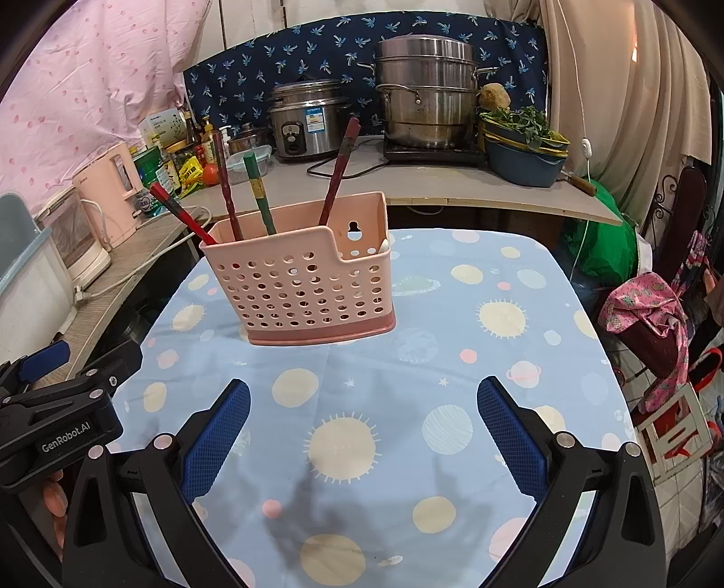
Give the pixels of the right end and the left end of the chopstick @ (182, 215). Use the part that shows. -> (215, 245) and (151, 185)
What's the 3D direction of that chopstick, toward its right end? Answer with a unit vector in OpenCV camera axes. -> (0.31, 0.46, 0.83)
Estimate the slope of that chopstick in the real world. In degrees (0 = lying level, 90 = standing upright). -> 68 degrees.
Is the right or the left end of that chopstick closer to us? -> Left.
